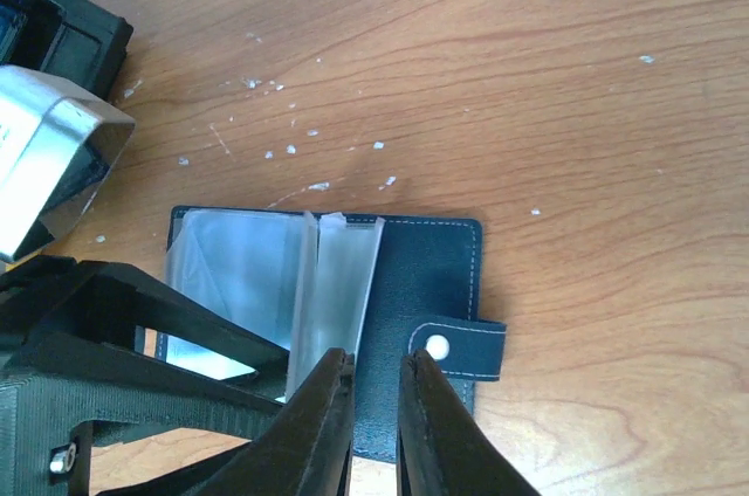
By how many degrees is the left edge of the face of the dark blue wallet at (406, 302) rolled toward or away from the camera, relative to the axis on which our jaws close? away by 14°
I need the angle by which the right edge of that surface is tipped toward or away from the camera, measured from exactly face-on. toward by 11°
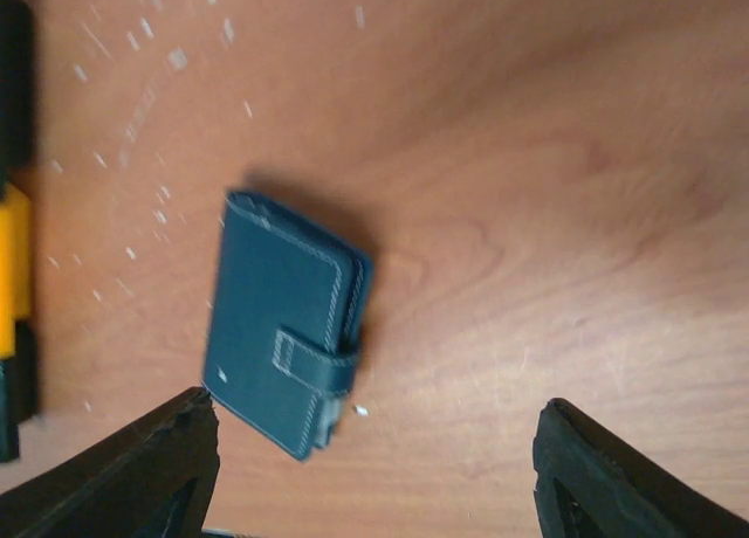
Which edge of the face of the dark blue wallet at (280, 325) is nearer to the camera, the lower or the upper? upper
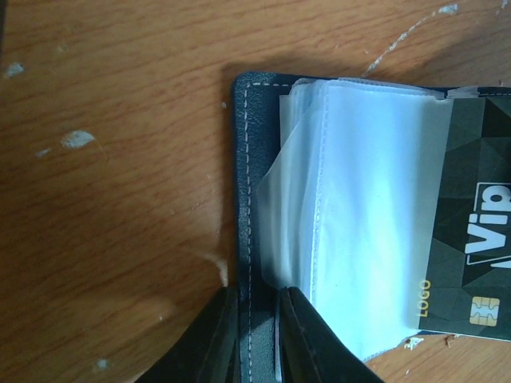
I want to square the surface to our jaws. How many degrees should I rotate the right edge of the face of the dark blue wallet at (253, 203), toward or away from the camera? turn it toward the camera by 11°
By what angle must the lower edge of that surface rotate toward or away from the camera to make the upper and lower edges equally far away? turn it toward the camera by 13°
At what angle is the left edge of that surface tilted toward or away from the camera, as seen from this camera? toward by 10°
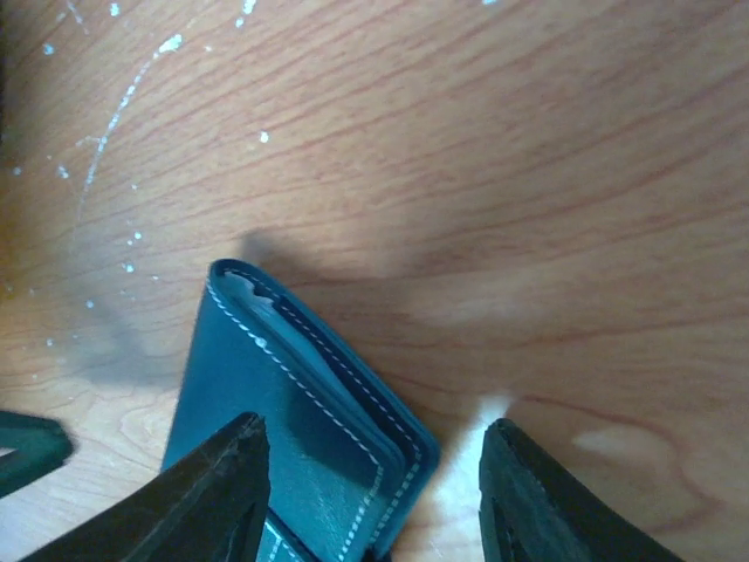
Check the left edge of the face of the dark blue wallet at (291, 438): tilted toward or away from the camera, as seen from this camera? away
